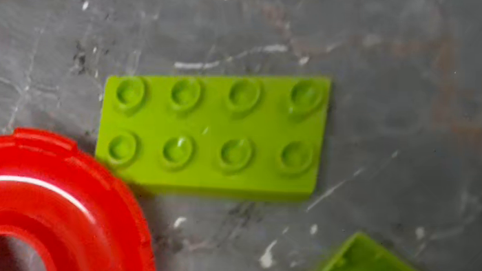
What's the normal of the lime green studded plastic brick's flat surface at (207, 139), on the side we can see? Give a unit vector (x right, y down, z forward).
(0.19, -0.40, -0.90)
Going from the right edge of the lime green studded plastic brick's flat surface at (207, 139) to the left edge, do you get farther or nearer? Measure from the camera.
Nearer.
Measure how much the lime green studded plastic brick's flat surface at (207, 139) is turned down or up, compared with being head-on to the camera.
24 deg up.
